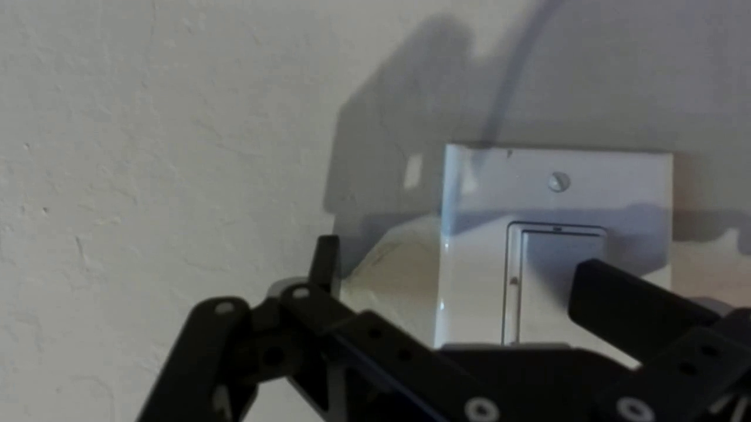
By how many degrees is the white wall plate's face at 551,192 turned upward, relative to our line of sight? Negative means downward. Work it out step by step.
Normal (right, down, forward): (-0.10, -0.07, -0.99)
Result: 7
